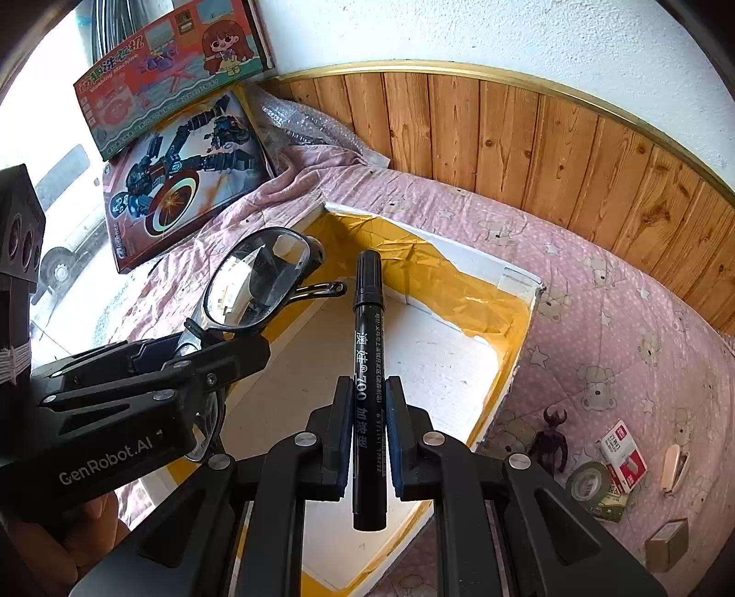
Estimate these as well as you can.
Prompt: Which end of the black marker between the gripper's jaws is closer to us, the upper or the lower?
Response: the lower end

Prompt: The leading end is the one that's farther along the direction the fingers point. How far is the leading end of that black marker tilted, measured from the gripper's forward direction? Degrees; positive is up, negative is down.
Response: 46

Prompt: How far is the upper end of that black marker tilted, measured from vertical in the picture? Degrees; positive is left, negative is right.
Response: 1

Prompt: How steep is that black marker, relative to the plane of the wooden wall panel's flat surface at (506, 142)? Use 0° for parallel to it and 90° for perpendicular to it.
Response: 52°

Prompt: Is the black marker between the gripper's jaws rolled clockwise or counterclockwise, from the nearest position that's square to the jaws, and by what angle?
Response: 1° counterclockwise

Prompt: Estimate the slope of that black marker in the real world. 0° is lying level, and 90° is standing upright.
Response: 5°

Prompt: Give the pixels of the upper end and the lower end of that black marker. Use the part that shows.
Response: (367, 250) and (371, 531)

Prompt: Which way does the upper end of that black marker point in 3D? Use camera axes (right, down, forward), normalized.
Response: x=-0.01, y=-0.85, z=0.52

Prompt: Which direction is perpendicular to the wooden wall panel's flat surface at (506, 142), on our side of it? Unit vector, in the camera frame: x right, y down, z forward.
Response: x=-0.61, y=0.67, z=-0.42

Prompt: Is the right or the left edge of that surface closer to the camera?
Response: the right edge

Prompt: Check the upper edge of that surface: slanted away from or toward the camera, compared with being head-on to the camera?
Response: toward the camera

